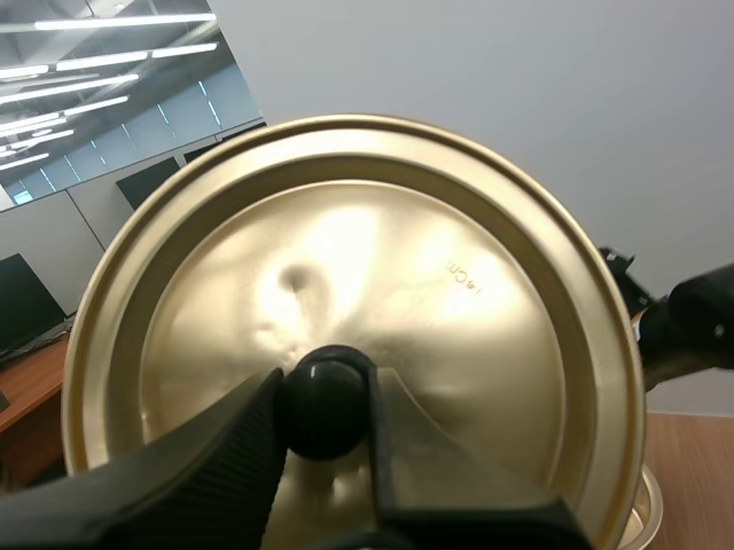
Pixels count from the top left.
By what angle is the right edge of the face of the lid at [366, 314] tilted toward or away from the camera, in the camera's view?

toward the camera by 6 deg

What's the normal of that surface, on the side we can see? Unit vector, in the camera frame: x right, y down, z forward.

x=-0.11, y=-0.17, z=-0.98

